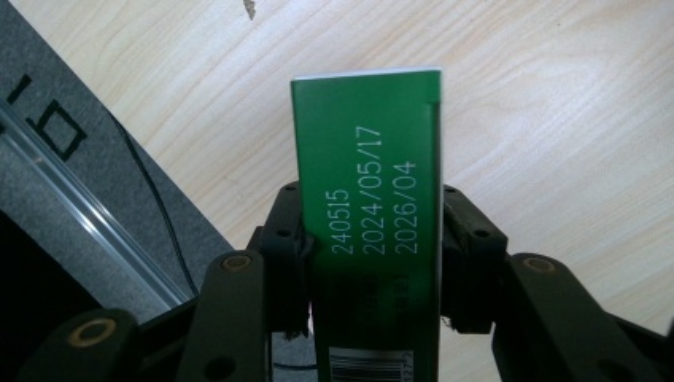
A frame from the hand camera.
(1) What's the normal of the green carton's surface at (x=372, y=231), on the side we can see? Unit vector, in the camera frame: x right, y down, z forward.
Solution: (-0.13, 0.25, -0.96)
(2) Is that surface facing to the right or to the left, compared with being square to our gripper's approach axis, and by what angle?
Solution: 7 degrees left
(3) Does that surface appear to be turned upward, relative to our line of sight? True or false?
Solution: False
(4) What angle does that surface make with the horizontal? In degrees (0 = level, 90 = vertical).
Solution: 1 degree
